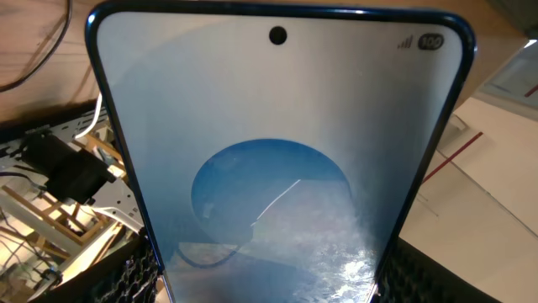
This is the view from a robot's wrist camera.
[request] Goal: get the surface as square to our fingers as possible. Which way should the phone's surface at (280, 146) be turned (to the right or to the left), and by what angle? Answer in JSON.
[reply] {"turn": "right", "degrees": 1}
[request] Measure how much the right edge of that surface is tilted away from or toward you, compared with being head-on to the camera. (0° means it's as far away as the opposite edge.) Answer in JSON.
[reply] {"direction": "none", "degrees": 0}
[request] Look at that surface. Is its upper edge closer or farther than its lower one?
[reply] Closer
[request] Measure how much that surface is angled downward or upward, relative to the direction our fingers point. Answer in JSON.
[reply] {"direction": "down", "degrees": 3}
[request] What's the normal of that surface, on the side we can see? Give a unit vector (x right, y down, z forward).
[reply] [-0.04, 0.49, -0.87]
